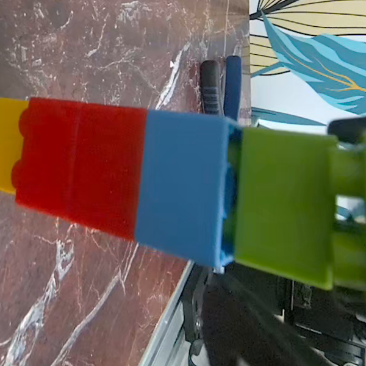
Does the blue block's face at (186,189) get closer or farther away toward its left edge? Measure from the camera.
Farther away
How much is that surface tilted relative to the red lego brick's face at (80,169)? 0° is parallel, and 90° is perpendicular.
5 deg
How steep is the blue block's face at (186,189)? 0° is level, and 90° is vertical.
90 deg
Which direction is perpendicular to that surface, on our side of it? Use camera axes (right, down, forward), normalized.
[-0.27, -0.01, -0.96]
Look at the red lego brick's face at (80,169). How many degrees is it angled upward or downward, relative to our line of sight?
Up by 4 deg
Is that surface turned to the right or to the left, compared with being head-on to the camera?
Left
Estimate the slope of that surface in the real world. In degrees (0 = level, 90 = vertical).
85 deg
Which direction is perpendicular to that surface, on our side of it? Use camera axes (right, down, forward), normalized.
[-0.35, -0.04, -0.93]
